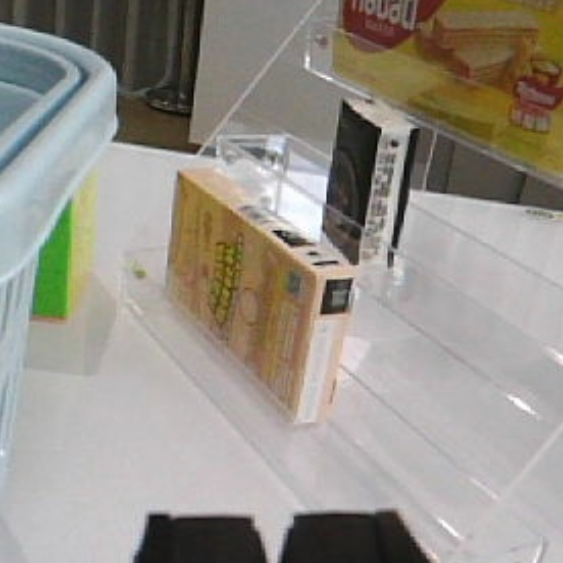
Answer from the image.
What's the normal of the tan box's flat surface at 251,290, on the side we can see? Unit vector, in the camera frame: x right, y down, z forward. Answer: (-0.85, 0.08, -0.52)
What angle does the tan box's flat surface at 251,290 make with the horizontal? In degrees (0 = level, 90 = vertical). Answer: 90°
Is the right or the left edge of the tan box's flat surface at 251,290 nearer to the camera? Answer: right
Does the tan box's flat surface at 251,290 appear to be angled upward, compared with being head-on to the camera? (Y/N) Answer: N
